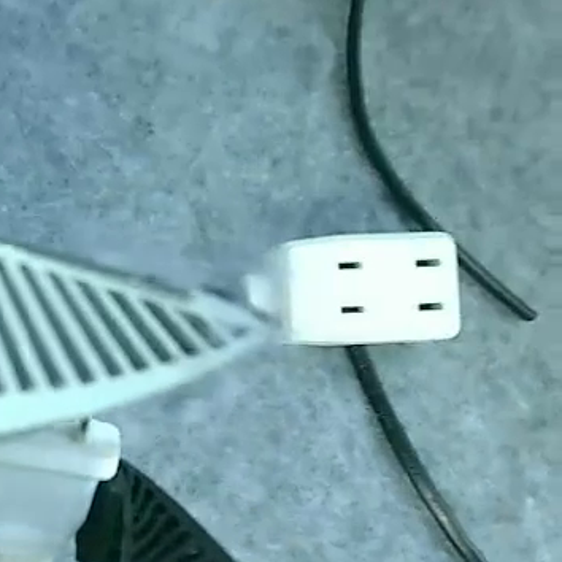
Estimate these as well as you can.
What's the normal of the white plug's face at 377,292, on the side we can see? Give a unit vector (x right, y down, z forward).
[0.37, -0.12, -0.92]
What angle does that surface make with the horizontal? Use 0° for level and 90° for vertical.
3°
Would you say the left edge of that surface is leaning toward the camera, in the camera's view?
yep
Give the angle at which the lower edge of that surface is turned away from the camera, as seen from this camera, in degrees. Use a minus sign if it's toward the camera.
-7
